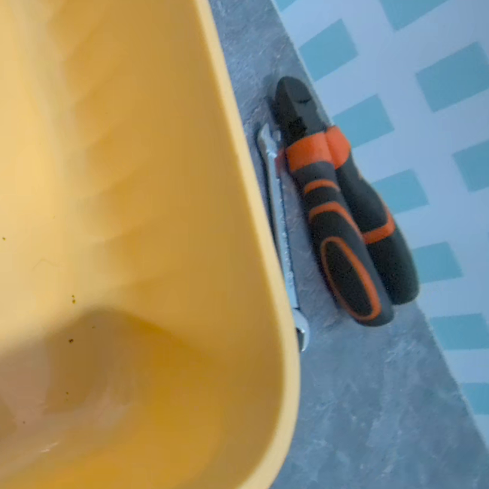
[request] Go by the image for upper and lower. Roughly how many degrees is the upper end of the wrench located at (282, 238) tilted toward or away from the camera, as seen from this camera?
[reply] 12 deg away.
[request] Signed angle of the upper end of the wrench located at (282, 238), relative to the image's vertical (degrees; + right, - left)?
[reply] -10
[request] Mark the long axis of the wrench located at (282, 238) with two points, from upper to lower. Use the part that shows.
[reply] (262, 124) and (302, 351)
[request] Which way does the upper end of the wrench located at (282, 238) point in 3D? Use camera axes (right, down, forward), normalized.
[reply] (-0.19, -0.96, 0.20)
